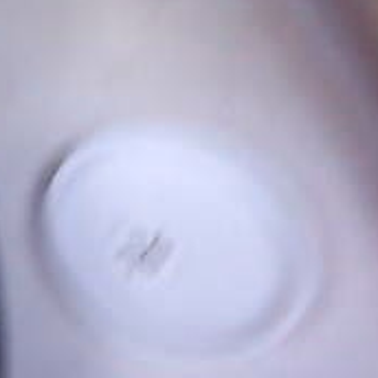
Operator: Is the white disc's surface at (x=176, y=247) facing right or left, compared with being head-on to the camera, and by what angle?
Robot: 13° right
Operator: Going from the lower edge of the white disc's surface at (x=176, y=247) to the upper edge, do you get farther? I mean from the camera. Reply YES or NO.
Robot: YES
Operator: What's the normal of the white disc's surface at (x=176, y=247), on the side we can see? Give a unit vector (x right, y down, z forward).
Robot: x=0.21, y=-0.49, z=-0.85
